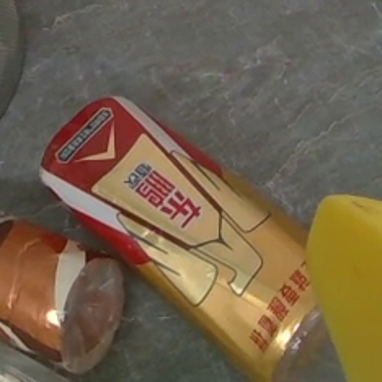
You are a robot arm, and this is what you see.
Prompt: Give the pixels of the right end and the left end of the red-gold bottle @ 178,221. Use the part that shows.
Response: 319,334 and 62,127

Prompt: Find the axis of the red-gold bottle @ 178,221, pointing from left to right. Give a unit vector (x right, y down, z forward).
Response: x=0.76, y=0.56, z=-0.31

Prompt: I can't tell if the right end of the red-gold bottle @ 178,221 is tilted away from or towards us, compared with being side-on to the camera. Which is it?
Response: Towards

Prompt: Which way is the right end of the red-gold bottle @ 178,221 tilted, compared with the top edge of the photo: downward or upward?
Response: Down

